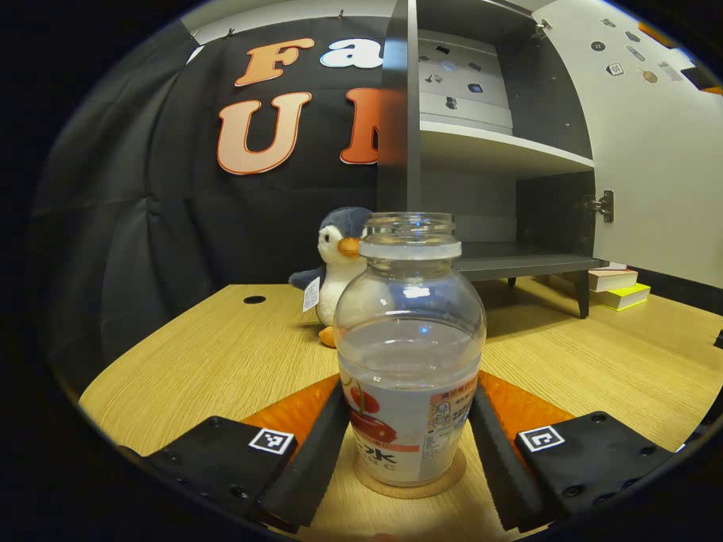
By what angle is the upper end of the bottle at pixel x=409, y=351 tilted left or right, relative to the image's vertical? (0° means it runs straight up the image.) 0°
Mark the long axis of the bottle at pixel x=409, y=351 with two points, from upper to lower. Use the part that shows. x=407, y=212 and x=409, y=486
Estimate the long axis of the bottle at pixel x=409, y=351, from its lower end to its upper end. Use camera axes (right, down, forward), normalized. (-0.01, -1.00, -0.03)
